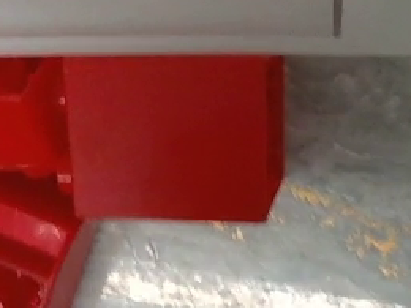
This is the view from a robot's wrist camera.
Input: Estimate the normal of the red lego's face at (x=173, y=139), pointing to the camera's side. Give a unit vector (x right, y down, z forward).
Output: [-0.21, 0.24, -0.95]
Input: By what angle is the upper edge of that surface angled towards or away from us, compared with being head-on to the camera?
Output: 13° towards us
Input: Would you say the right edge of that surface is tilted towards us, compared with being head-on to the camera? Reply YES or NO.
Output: YES
